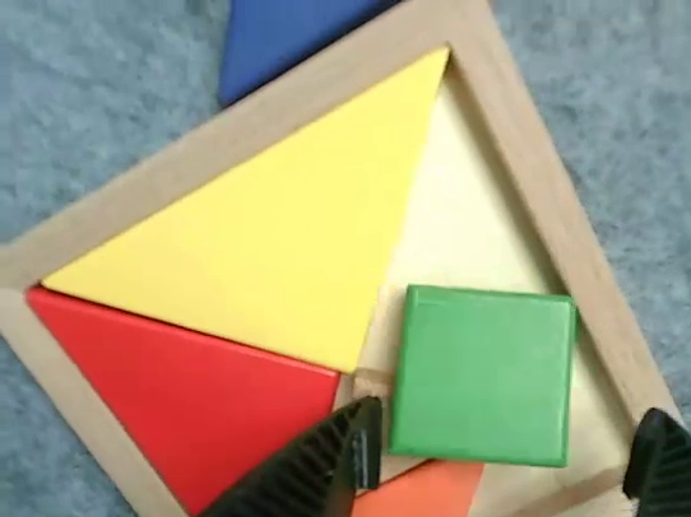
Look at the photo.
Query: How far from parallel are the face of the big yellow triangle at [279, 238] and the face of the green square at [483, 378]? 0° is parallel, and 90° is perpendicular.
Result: 7°
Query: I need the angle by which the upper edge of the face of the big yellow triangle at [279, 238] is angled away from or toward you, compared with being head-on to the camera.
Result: 3° toward me
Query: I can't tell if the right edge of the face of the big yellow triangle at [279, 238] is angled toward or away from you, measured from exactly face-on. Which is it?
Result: toward me
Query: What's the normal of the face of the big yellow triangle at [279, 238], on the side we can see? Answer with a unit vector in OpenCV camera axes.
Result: x=-0.14, y=0.08, z=-0.99
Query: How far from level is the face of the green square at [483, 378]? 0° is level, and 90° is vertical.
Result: 12°
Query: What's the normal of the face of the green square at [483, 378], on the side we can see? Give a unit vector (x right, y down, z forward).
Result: x=-0.16, y=-0.05, z=-0.99
